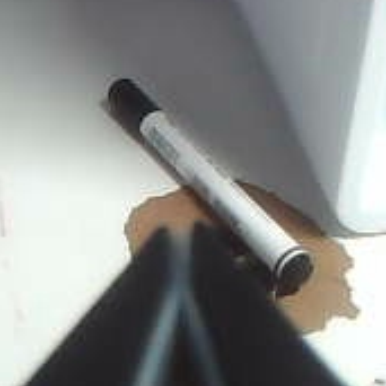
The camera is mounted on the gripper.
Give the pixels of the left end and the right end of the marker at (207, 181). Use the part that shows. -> (111, 87) and (308, 278)
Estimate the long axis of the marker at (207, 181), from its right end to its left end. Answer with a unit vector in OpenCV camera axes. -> (-0.57, -0.56, 0.60)
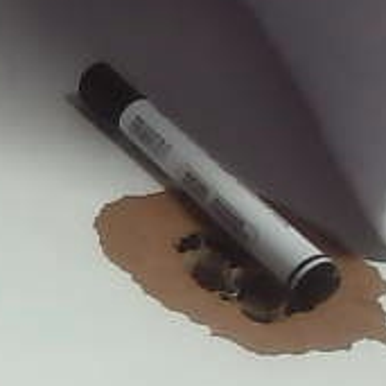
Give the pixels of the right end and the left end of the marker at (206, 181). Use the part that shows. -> (332, 292) and (83, 74)
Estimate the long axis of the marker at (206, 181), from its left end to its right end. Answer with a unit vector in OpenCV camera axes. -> (0.58, 0.54, -0.62)
